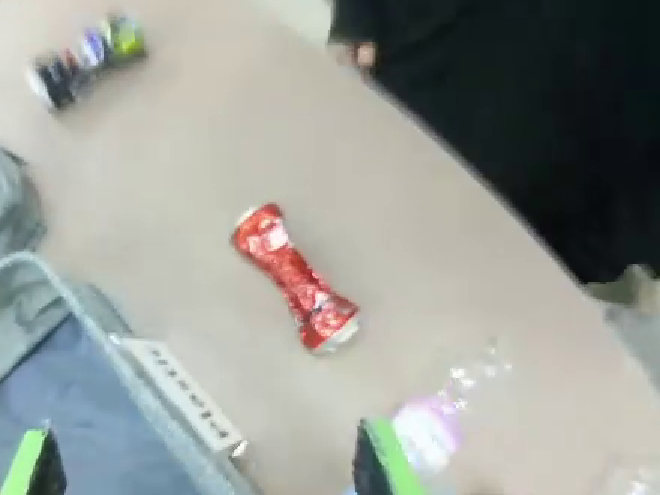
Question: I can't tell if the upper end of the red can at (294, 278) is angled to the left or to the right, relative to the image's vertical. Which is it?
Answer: Left.

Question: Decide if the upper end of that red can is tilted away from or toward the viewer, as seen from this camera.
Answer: Away.

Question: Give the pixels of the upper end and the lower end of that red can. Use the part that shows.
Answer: (245, 213) and (343, 343)

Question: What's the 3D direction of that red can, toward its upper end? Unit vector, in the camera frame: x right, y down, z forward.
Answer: x=-0.60, y=-0.75, z=0.27

